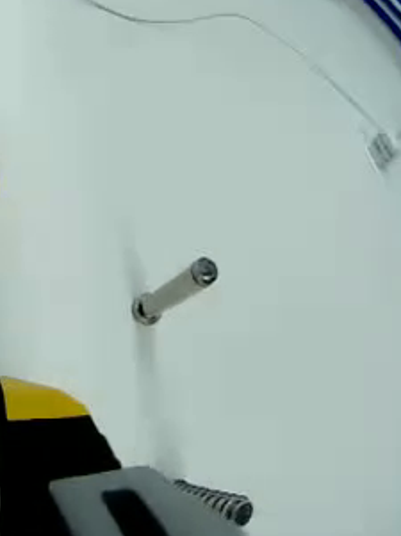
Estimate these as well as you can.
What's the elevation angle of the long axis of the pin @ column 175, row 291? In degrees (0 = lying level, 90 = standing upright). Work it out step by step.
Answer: Ends: left column 134, row 317; right column 215, row 263
Axis, right to left (right, down, forward): x=-0.54, y=0.36, z=0.76
Up: x=0.52, y=-0.35, z=-0.78
Result: 88°
